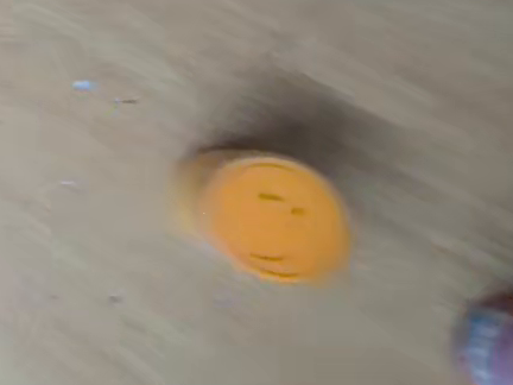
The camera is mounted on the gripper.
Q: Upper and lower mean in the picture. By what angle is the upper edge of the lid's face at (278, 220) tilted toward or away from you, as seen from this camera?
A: 4° toward
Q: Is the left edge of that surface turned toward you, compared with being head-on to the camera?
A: Yes
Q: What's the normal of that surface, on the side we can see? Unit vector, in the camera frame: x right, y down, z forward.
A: (0.20, 0.05, -0.98)
